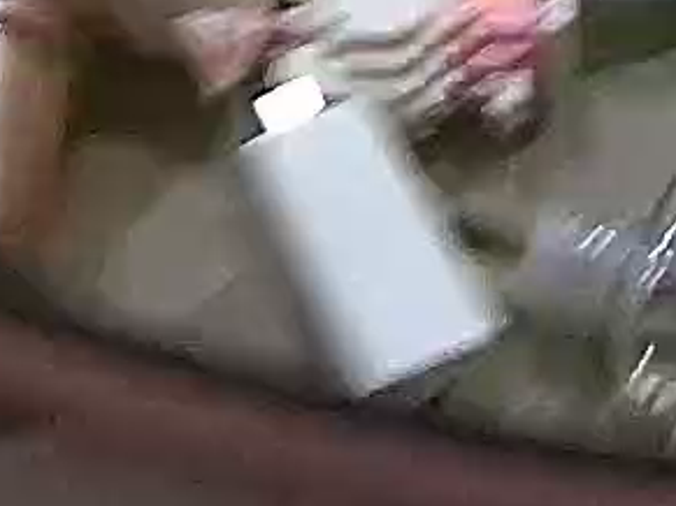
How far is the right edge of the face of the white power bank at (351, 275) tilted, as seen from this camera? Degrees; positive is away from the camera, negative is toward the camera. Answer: -8
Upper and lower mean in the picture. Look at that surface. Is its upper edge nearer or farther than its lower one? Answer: farther
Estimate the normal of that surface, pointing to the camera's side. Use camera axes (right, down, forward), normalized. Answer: x=-0.14, y=-0.46, z=-0.88
